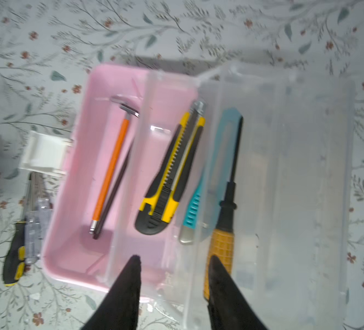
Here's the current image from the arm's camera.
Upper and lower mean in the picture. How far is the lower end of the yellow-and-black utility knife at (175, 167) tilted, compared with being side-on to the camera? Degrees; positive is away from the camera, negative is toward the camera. -10
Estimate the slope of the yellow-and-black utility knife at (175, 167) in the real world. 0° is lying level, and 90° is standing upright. 3 degrees.
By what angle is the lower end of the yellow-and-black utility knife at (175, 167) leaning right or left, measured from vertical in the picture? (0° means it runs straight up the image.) 22 degrees left.
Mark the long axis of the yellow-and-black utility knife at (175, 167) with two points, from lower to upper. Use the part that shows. (147, 235) and (201, 101)
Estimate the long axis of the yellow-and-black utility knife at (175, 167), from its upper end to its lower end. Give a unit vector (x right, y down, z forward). (-0.38, 0.91, -0.18)
